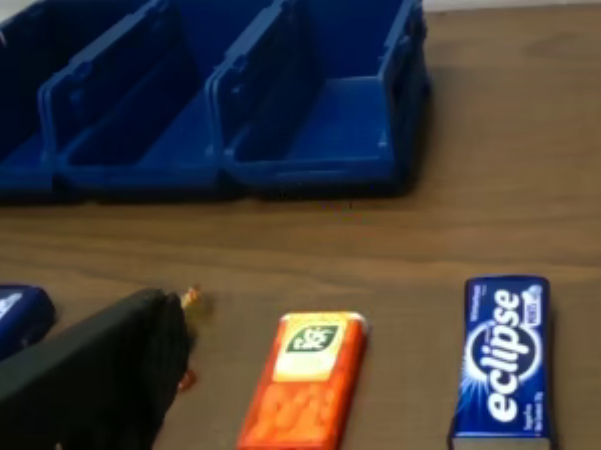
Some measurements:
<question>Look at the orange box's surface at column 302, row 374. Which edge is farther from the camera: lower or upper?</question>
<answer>upper</answer>
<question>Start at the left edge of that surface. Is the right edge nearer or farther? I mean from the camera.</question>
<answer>nearer</answer>
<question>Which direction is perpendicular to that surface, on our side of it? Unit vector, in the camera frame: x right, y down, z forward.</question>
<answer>x=-0.26, y=-0.72, z=-0.64</answer>
